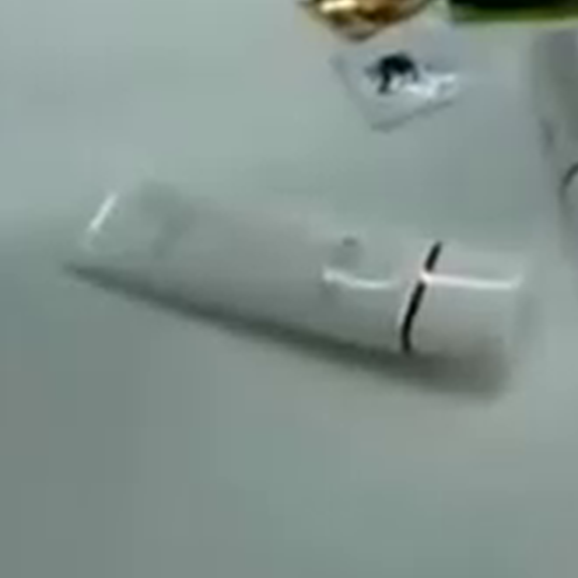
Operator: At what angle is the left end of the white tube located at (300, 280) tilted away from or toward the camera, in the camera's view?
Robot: 34 deg away from the camera.
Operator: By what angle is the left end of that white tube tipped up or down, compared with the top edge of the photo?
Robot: 13 deg up.
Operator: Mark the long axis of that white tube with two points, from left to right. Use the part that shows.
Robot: (87, 218) and (519, 317)
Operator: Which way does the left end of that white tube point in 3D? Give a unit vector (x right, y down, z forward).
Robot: (-0.82, -0.22, 0.52)
